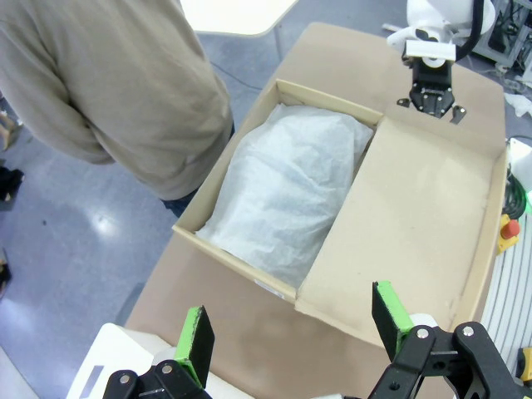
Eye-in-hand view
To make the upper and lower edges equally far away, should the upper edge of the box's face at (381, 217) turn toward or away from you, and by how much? turn it toward me by 23°
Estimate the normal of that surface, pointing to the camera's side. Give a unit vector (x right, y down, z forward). x=-0.23, y=-0.44, z=-0.87
